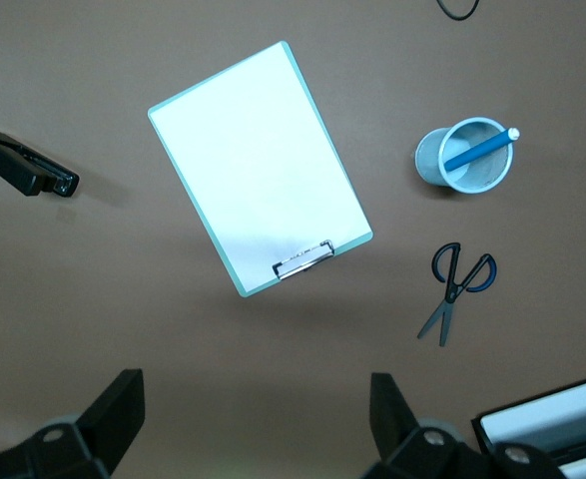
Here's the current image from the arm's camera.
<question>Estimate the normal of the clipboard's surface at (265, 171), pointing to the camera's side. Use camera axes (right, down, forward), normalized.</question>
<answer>x=-0.01, y=0.15, z=-0.99</answer>
